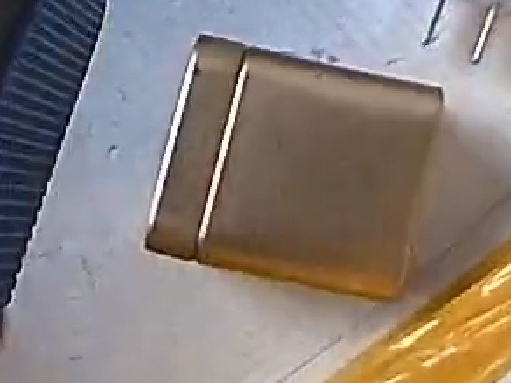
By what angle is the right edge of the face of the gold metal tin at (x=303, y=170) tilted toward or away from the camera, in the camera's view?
away by 2 deg
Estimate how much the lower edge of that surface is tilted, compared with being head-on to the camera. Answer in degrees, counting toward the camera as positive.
-4
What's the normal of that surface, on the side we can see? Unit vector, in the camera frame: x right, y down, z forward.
(0.00, 0.09, -1.00)
